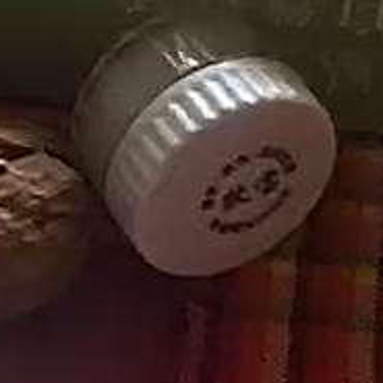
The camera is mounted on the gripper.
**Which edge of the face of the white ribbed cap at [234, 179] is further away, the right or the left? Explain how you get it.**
Normal (right, down, forward): x=0.47, y=0.62, z=-0.63
Result: Right

